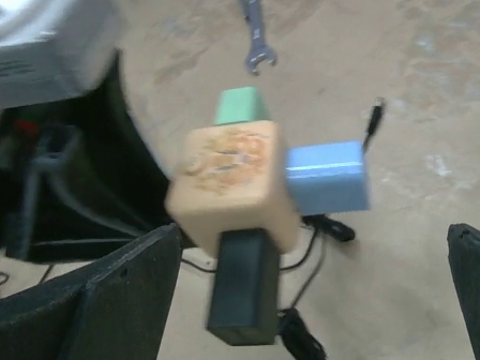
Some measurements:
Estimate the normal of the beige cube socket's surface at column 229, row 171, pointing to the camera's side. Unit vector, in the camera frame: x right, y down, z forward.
(-0.33, -0.55, -0.77)
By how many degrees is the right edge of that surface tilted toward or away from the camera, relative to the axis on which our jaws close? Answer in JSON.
{"direction": "toward", "degrees": 12}
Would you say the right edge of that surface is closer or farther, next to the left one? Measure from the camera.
closer
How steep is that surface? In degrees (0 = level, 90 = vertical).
9 deg
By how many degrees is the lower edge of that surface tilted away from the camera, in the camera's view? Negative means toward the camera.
-37
